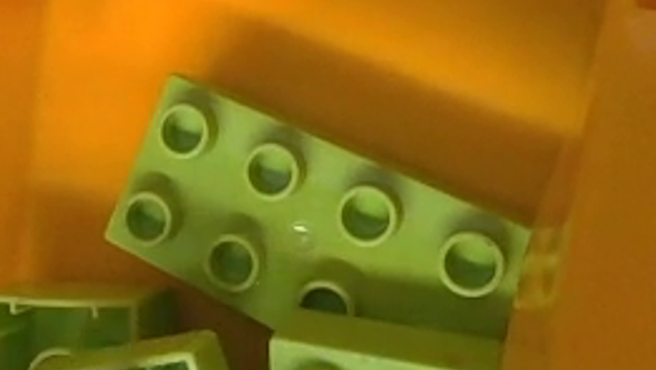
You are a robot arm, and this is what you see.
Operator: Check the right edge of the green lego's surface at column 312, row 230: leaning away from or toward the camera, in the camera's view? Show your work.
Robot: Normal (right, down, forward): [-0.22, 0.00, -0.97]
Result: Toward
